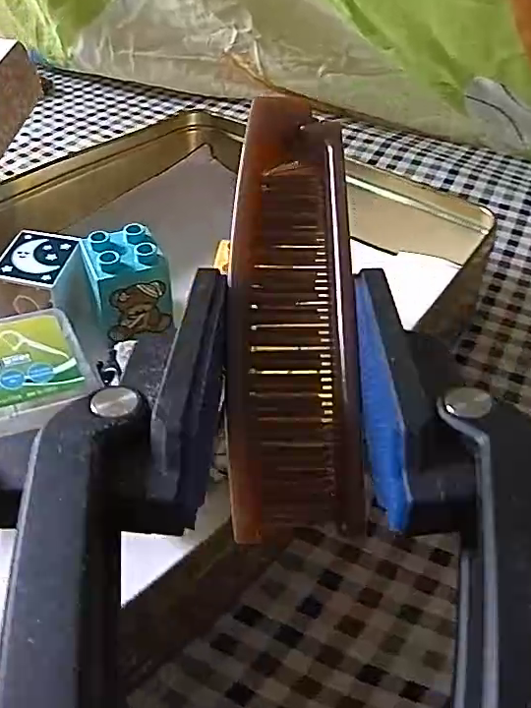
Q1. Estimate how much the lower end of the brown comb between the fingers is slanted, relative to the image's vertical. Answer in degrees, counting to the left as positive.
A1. -1

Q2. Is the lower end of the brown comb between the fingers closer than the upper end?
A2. yes

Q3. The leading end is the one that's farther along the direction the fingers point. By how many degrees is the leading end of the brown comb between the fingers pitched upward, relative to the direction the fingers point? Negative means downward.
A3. 36

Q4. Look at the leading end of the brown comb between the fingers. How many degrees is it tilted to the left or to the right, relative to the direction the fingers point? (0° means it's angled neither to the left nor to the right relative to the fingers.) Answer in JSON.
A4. {"direction": "none", "degrees": 0}

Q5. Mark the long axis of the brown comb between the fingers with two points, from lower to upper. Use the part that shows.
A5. (x=301, y=545) and (x=294, y=96)

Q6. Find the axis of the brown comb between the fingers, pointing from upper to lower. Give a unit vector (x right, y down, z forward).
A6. [-0.01, 0.95, -0.30]

